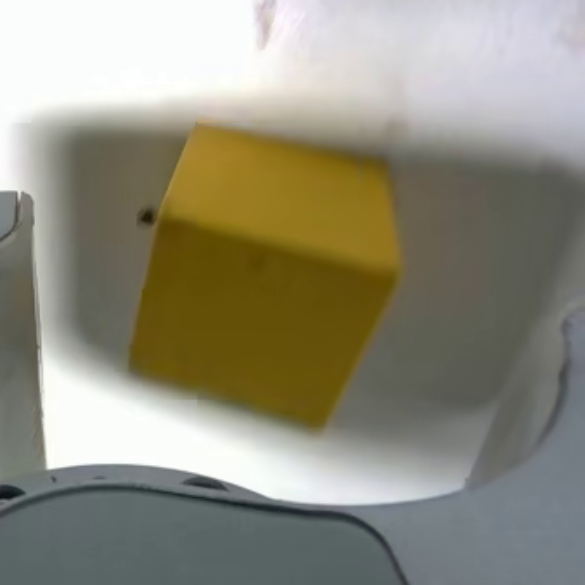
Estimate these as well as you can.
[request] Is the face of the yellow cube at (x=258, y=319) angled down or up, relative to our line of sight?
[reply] Down
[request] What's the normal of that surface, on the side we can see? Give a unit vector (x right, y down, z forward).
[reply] [-0.03, 0.53, -0.85]
